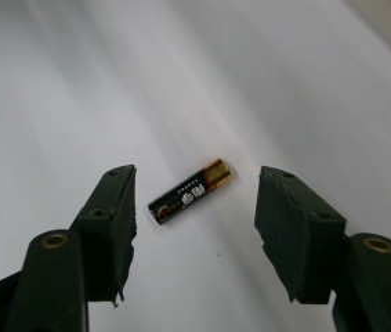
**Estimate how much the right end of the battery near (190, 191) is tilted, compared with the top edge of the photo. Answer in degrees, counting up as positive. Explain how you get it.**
Ends: right (228, 167); left (152, 215)
Result: 32

